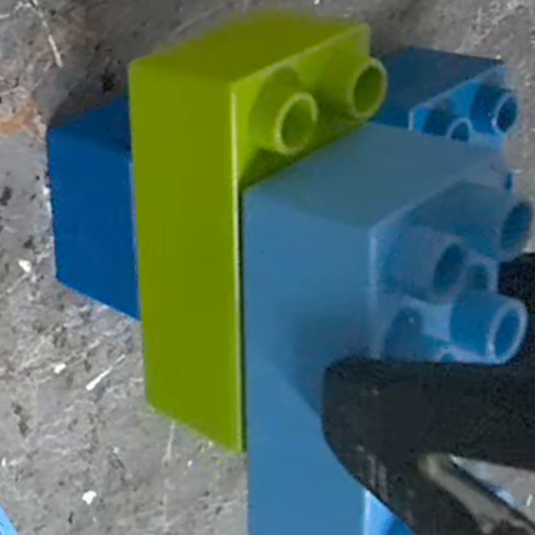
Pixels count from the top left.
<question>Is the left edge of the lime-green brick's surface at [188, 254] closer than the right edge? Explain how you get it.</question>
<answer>Normal (right, down, forward): (-0.55, 0.37, -0.75)
Result: no</answer>
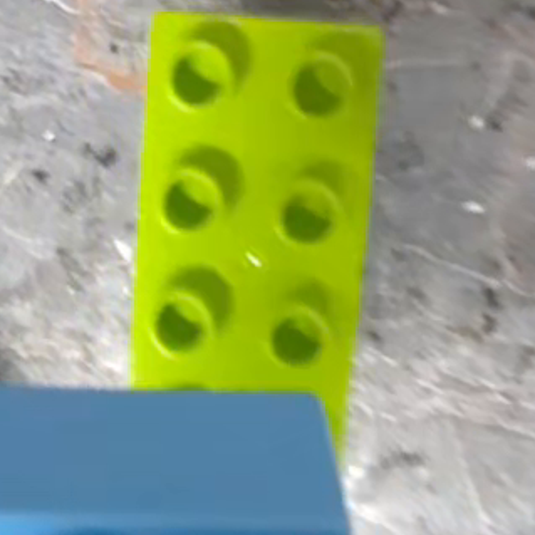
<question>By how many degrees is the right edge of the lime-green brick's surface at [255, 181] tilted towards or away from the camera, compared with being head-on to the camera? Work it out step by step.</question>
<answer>Normal (right, down, forward): (-0.01, 0.23, -0.97)
Result: 1° towards</answer>
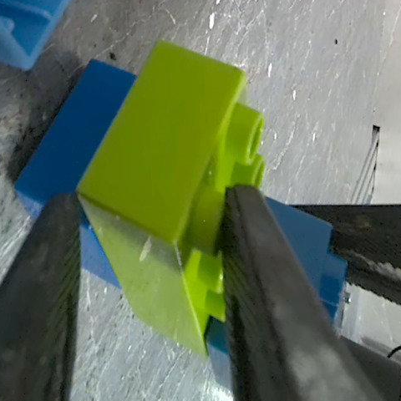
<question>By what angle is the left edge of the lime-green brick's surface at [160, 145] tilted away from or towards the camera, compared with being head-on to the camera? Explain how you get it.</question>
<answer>Normal (right, down, forward): (-0.06, -0.32, -0.95)
Result: 7° away</answer>
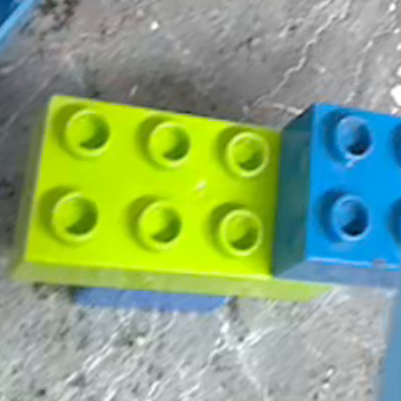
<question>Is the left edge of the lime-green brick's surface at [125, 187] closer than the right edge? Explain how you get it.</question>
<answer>Normal (right, down, forward): (0.25, -0.20, -0.95)
Result: yes</answer>
